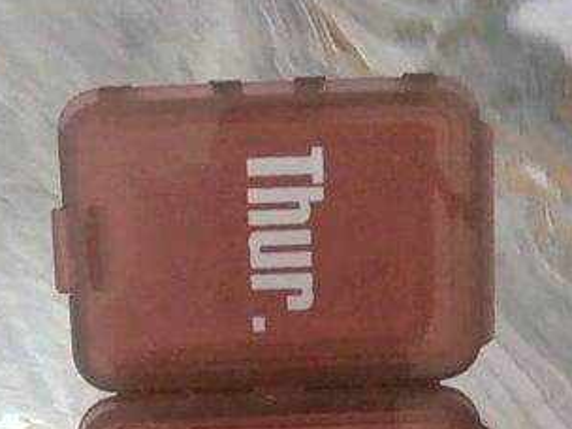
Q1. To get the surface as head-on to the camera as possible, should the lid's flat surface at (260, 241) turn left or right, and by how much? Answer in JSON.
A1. {"turn": "right", "degrees": 2}

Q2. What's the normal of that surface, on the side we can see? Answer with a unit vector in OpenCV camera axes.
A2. [-0.01, -0.02, -1.00]

